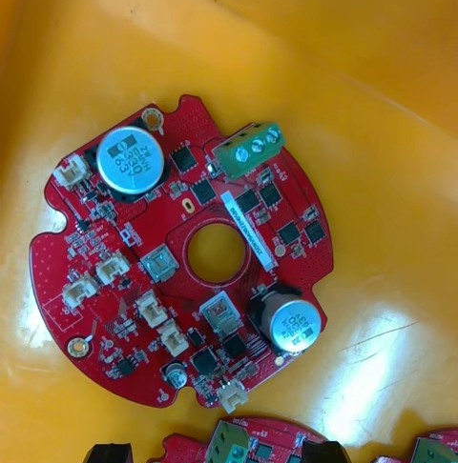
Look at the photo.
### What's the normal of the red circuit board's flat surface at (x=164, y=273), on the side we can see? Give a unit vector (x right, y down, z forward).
x=0.25, y=0.06, z=-0.97

